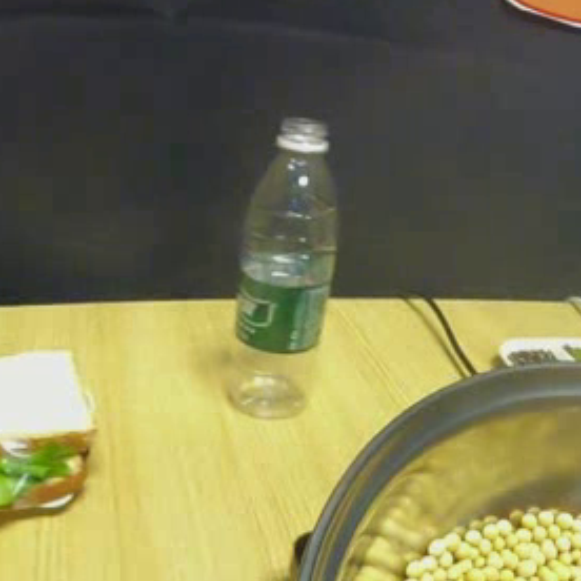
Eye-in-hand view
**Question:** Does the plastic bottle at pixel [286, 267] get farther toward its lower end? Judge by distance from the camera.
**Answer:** yes

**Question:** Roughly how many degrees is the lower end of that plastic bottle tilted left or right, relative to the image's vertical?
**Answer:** 7 degrees left

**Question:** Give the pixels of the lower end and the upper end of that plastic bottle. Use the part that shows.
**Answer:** [266, 417] and [304, 118]

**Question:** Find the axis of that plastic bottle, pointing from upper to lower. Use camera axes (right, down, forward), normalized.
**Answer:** [-0.12, 0.96, 0.25]

